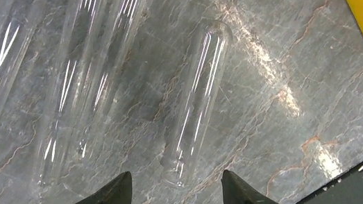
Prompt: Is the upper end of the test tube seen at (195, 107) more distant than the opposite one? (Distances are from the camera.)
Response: No.

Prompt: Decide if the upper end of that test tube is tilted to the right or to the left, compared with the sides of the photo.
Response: Right.

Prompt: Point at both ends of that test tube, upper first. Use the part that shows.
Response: (217, 20) and (174, 186)

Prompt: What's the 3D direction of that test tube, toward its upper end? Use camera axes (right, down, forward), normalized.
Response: [0.23, -0.95, -0.23]

